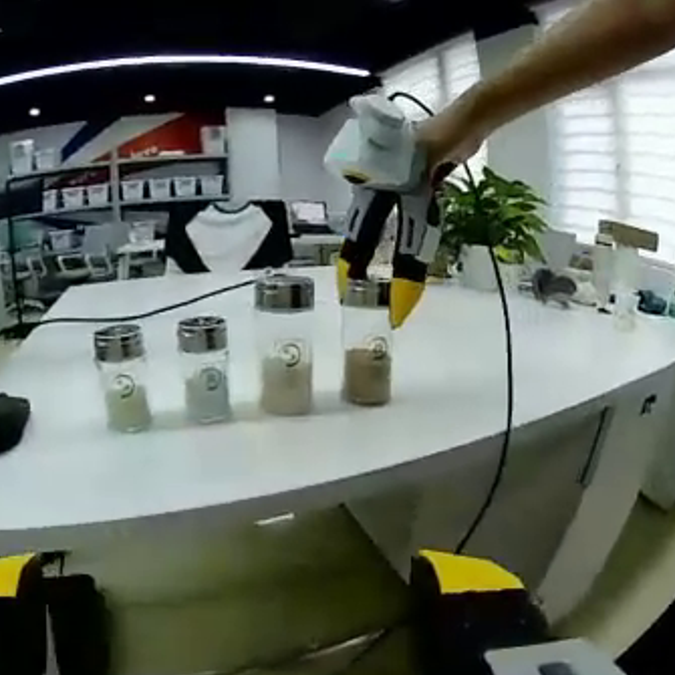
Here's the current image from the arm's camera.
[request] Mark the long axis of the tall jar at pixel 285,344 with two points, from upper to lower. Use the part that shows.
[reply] 283,274 and 286,414
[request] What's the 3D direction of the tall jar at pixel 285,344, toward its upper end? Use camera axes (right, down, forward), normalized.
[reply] [0.01, -0.96, -0.27]
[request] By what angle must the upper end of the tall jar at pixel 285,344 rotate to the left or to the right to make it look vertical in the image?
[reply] Turn it 1 degree right
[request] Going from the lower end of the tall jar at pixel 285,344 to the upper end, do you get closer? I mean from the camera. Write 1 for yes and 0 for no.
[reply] 1
